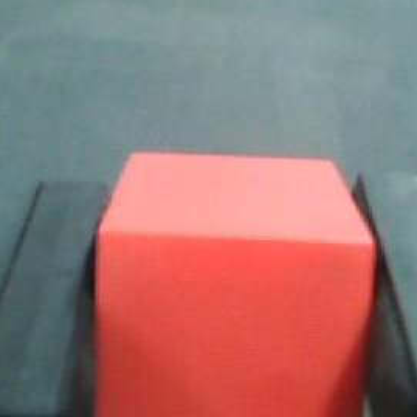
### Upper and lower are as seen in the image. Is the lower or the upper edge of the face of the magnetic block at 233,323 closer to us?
the upper edge

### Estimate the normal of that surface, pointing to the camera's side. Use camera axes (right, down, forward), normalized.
(-0.02, 0.43, -0.90)

